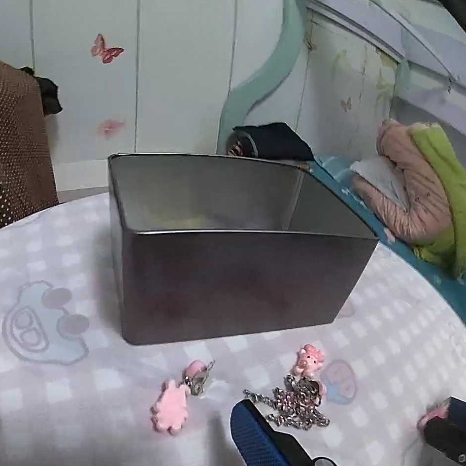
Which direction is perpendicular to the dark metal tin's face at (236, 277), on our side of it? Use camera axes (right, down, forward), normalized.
[0.36, 0.55, -0.75]
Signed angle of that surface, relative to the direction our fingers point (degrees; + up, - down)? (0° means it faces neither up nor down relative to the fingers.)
-33
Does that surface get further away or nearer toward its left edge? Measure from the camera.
nearer
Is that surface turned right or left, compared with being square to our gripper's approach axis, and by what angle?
right by 5°
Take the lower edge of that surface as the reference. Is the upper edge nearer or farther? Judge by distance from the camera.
nearer
